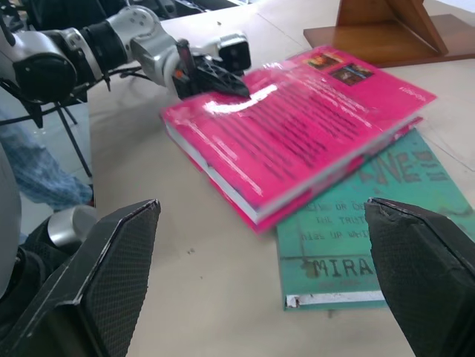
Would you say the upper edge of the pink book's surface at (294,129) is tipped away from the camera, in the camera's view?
Yep.
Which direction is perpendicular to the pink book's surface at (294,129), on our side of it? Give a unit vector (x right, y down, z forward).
[-0.04, -0.65, -0.76]
